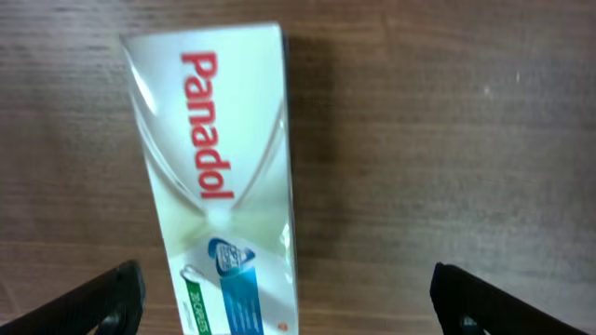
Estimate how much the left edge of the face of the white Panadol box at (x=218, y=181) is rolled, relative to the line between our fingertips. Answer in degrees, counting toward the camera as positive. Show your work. Normal (right, down, forward): x=-0.05, y=0.32, z=-0.95
Line between the fingertips: x=1.00, y=0.01, z=0.00
Result: -3
